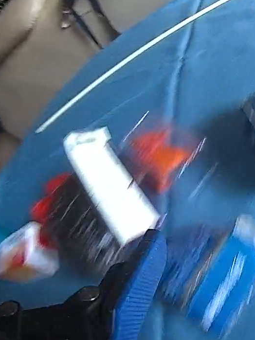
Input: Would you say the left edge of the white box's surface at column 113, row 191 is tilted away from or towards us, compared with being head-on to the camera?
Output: Towards us
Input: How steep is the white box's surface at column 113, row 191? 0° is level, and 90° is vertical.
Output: 54 degrees
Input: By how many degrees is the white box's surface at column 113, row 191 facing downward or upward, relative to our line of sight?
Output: Upward by 38 degrees
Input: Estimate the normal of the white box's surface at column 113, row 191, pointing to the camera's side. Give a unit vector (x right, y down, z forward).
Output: x=0.29, y=-0.65, z=-0.70
